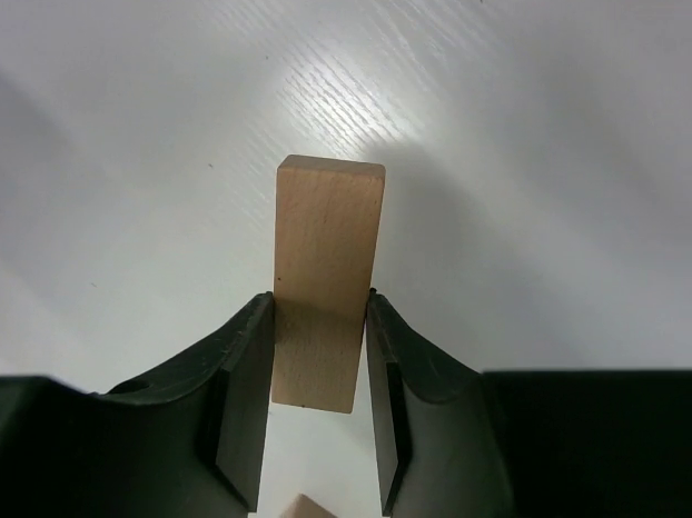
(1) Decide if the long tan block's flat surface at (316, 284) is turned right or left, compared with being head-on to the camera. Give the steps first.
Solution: Normal (right, down, forward): x=-0.10, y=0.41, z=-0.91
Result: Left
